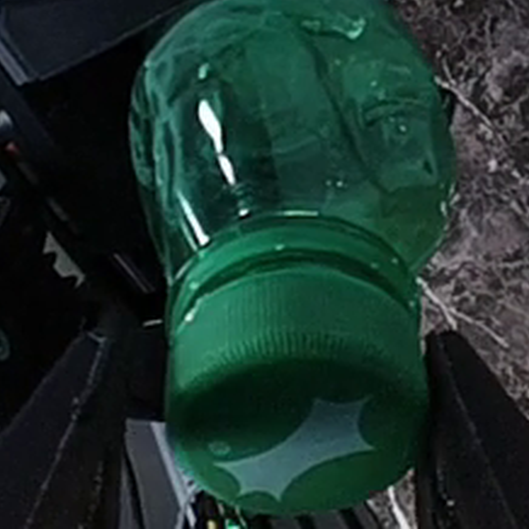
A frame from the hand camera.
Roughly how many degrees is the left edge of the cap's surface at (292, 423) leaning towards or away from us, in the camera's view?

Away by 8 deg.

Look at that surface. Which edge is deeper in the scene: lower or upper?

Lower.

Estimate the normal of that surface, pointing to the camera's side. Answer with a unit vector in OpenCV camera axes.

(-0.14, 0.51, -0.85)

